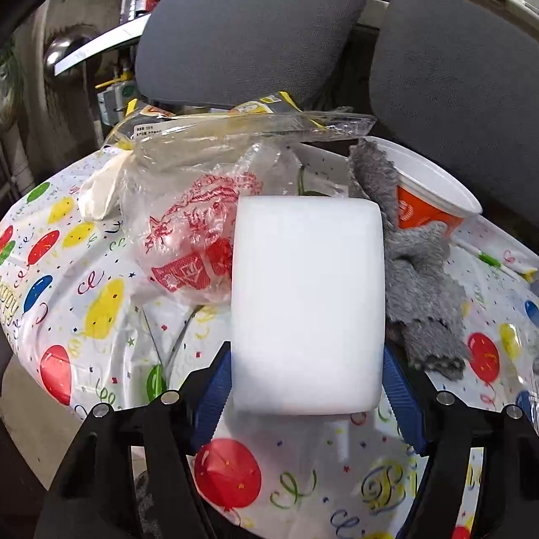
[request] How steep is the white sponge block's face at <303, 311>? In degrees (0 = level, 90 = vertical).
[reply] 33°
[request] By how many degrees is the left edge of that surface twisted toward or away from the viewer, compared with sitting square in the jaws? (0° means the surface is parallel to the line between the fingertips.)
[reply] toward by 1°
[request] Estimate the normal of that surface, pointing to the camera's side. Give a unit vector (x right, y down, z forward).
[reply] [-0.11, -0.17, -0.98]
